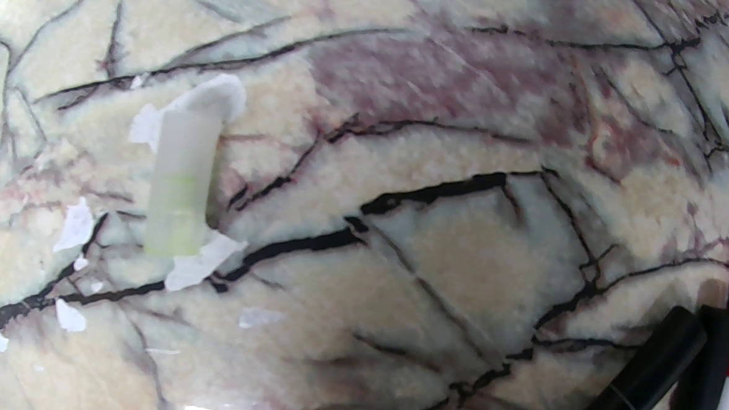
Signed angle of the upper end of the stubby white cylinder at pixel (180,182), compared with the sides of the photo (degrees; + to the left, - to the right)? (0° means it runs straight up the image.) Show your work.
Ends: upper (194,111); lower (171,256)
Result: -9
